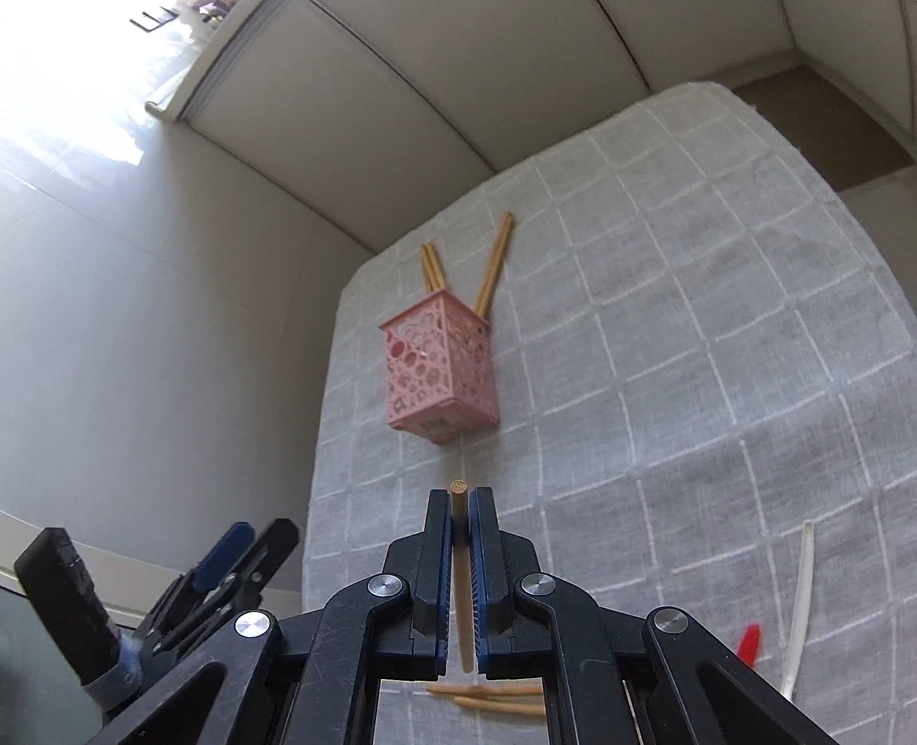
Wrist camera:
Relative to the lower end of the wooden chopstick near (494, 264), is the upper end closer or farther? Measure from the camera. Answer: farther
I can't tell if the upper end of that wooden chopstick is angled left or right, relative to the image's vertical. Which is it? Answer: right
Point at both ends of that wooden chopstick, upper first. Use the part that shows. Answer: (510, 212) and (479, 316)
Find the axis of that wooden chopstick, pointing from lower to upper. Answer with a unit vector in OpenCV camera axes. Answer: [0.28, -0.93, 0.25]
